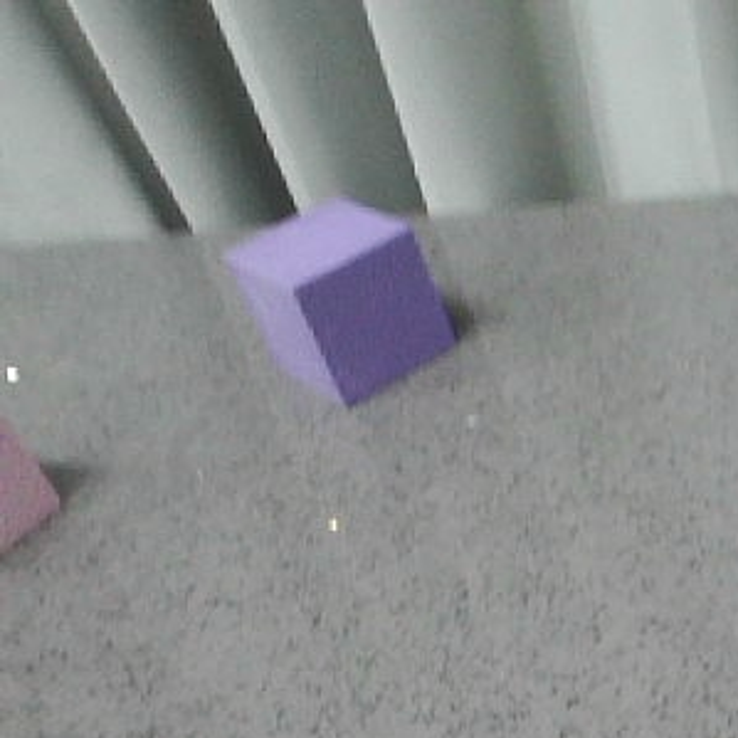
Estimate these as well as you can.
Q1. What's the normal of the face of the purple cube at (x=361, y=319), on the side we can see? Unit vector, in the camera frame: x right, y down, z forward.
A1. [0.51, 0.25, -0.82]

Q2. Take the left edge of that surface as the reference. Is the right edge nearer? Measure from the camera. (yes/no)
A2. no

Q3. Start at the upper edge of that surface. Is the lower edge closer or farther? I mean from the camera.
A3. farther

